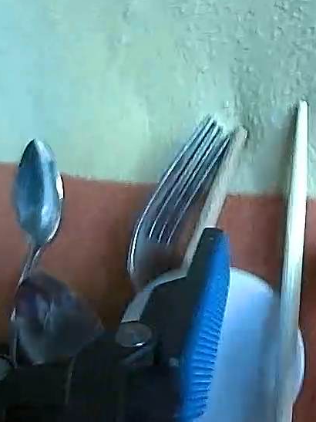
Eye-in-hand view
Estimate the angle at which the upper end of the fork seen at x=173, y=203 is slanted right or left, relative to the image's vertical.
right by 28°
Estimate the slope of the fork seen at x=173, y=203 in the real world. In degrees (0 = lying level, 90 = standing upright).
9°
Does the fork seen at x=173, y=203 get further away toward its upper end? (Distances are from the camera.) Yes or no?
yes
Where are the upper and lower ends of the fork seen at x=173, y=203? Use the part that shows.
x=218, y=120 and x=131, y=286
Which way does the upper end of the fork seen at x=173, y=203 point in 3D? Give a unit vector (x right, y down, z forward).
(0.47, -0.86, 0.20)
